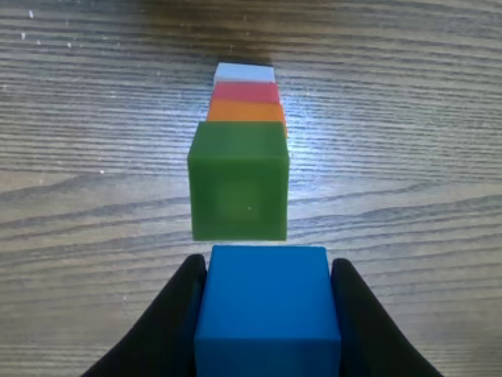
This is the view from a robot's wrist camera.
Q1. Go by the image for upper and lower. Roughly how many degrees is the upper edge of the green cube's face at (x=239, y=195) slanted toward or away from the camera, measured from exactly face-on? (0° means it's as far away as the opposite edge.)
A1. 26° toward

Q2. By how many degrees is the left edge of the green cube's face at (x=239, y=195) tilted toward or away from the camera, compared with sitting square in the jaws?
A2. 3° toward

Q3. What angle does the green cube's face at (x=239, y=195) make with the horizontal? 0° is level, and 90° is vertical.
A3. 2°

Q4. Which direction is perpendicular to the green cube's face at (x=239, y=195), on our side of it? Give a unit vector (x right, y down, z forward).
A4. (0.01, 0.43, -0.90)

